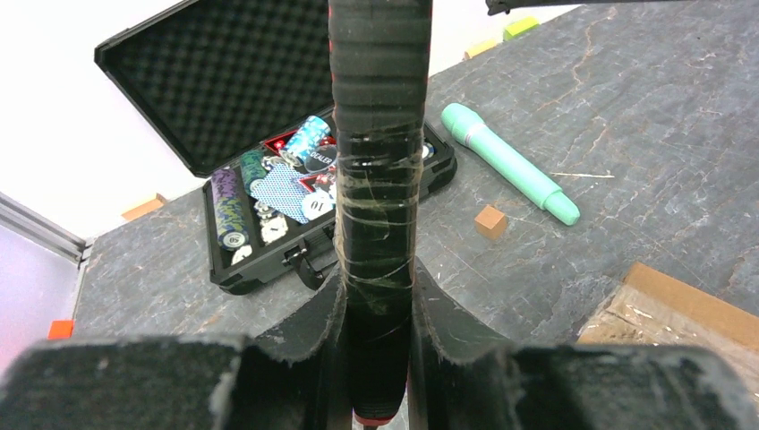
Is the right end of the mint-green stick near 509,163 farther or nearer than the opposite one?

nearer

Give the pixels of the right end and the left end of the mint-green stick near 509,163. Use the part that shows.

577,220 and 445,108

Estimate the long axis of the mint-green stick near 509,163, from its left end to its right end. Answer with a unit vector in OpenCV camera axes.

x=0.48, y=0.65, z=-0.59

